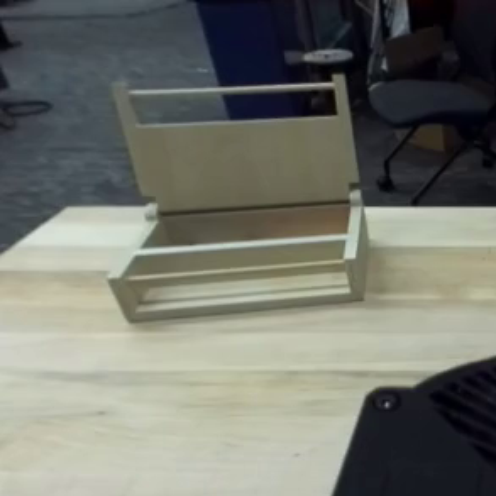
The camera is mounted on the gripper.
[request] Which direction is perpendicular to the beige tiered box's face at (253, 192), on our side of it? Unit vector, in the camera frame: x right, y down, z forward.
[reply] x=-0.23, y=0.34, z=-0.91
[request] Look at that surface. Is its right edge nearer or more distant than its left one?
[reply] Nearer.
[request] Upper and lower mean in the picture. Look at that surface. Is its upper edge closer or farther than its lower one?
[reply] Closer.
